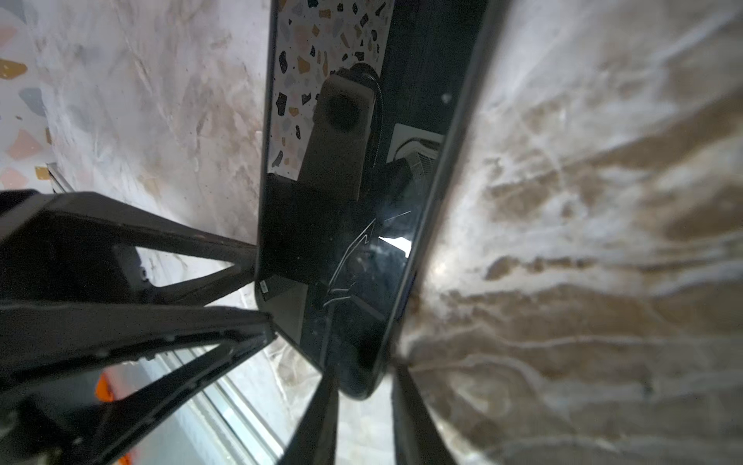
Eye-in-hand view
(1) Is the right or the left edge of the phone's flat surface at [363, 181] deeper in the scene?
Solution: The left edge.
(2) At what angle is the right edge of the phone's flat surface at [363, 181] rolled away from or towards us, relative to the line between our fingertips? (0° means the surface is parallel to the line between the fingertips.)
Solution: 34° towards us.
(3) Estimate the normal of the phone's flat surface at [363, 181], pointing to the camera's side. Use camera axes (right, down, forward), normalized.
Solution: (-0.54, 0.19, -0.82)
